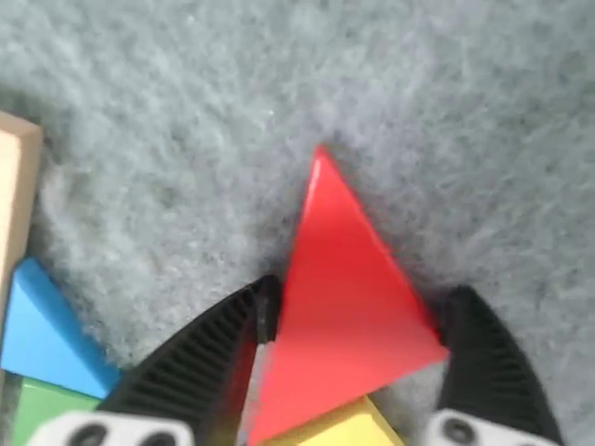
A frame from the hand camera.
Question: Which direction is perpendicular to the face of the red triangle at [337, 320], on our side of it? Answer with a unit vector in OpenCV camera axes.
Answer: [-0.07, 0.43, -0.90]

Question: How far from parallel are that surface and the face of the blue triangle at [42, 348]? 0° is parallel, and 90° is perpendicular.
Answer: 4°

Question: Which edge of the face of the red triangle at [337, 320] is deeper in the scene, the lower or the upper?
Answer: lower

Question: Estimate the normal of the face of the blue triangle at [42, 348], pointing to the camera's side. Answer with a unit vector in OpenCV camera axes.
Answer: [-0.02, 0.39, -0.92]

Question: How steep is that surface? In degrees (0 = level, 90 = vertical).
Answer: 1°

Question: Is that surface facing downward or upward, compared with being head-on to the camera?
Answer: down

